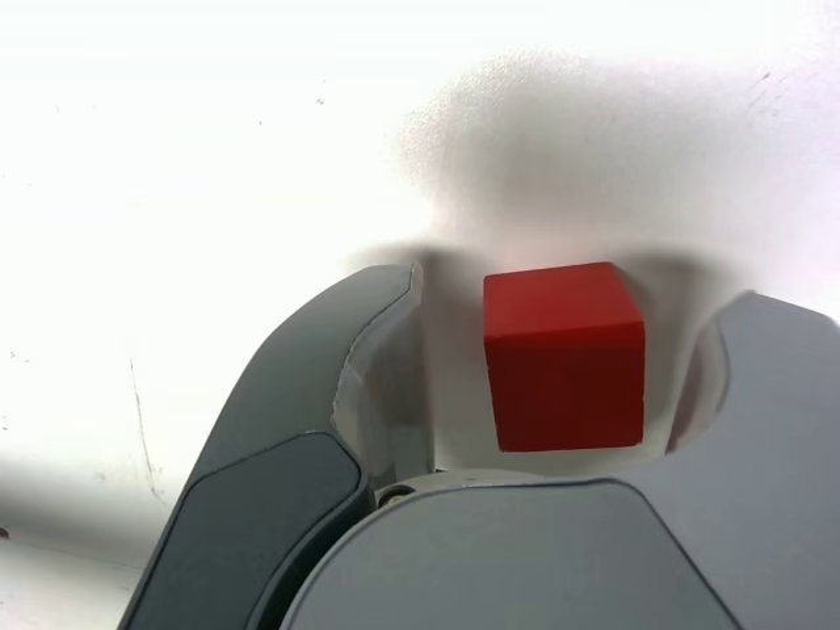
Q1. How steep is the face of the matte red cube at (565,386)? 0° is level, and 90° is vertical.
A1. 2°

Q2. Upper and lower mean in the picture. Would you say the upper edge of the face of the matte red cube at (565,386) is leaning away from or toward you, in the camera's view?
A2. Toward me

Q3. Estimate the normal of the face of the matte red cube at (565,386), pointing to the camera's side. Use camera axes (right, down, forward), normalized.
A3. [-0.10, 0.42, -0.90]

